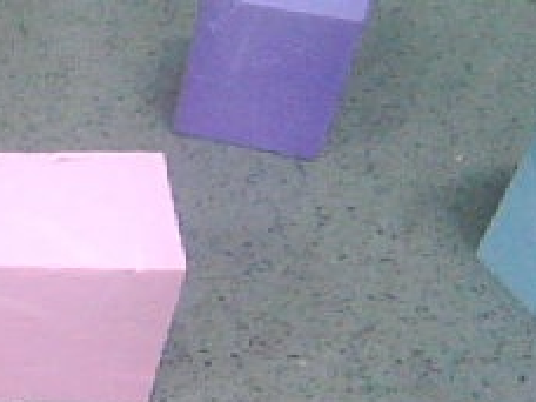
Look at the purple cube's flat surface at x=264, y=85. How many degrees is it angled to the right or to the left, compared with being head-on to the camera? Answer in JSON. {"direction": "left", "degrees": 10}
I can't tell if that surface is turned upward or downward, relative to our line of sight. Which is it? Down.
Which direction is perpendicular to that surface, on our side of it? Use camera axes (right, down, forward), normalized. [-0.15, 0.54, -0.83]
